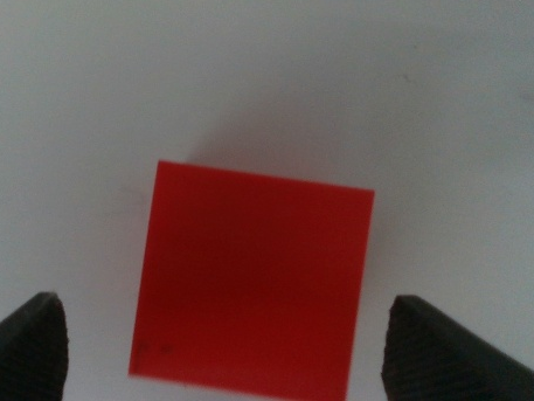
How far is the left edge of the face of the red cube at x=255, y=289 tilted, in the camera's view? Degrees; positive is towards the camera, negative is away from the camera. 2
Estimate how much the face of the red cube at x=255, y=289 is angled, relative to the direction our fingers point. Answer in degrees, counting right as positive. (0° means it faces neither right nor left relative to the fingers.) -4
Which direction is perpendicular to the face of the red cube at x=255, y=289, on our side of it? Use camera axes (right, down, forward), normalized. (0.06, -0.01, -1.00)
